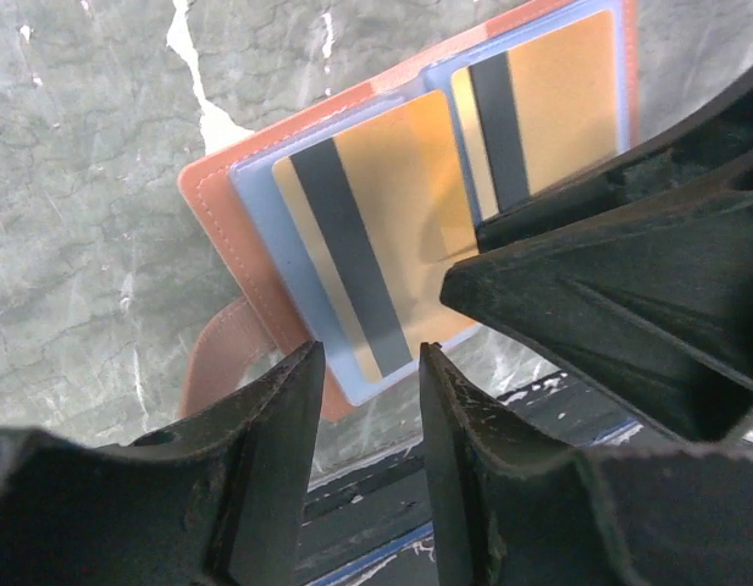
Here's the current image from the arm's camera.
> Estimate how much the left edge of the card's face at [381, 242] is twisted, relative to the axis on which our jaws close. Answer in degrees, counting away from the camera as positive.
-26
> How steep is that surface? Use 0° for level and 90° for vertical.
2°
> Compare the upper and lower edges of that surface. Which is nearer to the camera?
the upper edge
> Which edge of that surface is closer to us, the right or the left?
the left edge
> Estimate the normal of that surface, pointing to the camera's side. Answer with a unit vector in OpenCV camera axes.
(0.40, 0.41, -0.82)
